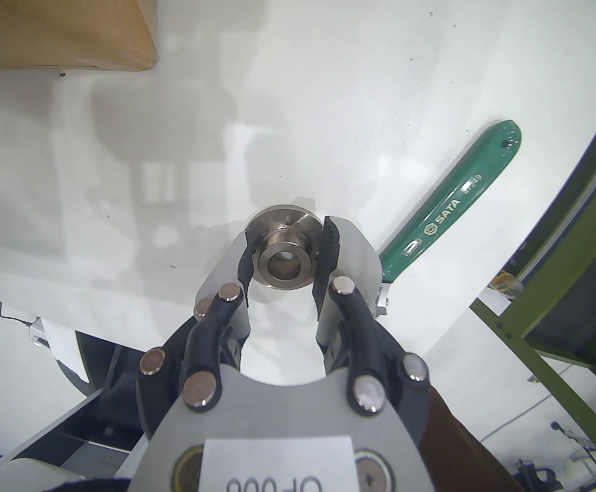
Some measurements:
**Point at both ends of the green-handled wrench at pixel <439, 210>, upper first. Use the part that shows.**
<515, 122> and <376, 277>

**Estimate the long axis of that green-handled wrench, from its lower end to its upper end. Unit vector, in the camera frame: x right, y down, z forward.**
[0.55, -0.74, -0.38]

